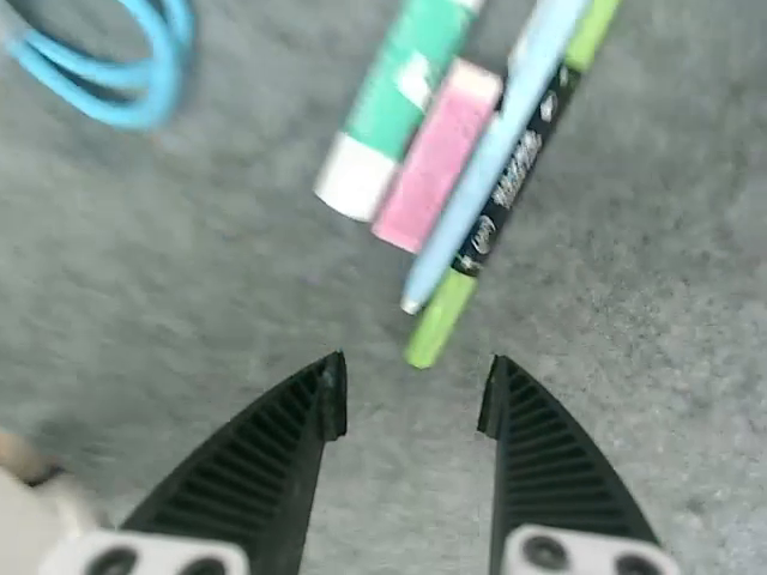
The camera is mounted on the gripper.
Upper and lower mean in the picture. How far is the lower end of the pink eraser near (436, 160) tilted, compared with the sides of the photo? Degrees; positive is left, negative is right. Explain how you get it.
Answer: Ends: lower (393, 244); upper (482, 68)
Result: 27
